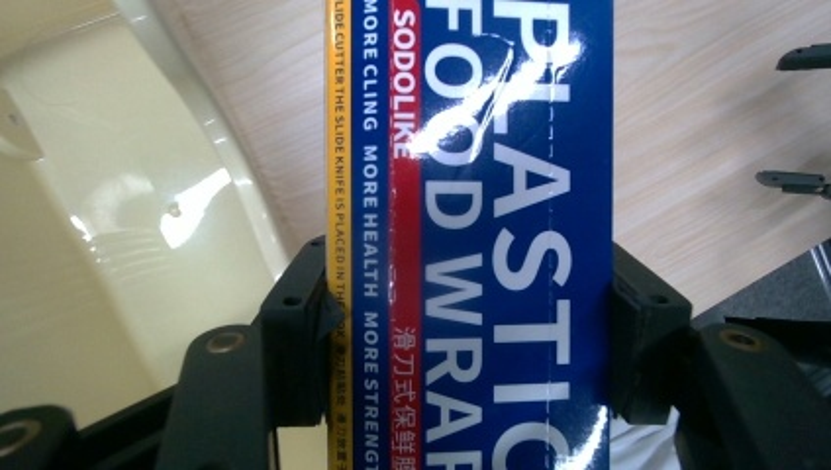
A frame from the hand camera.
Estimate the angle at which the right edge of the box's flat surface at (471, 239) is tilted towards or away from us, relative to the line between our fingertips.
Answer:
3 deg away
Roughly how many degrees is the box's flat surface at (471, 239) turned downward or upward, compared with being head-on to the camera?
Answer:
1 deg down
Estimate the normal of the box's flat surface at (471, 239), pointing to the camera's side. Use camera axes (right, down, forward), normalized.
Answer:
(0.05, 0.01, -1.00)
